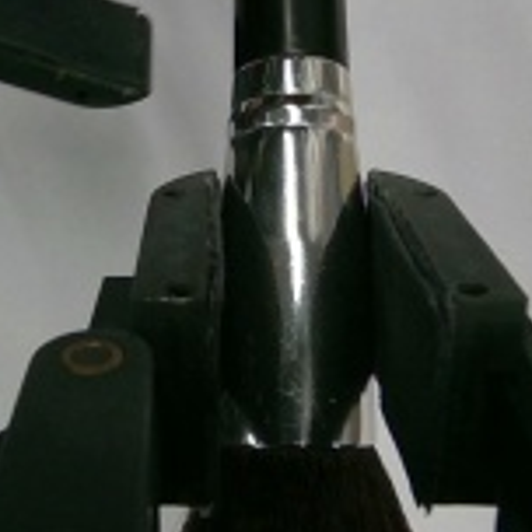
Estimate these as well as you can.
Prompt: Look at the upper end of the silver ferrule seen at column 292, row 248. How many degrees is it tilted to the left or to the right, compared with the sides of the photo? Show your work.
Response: Ends: upper column 289, row 57; lower column 295, row 447
Result: 1 degree left

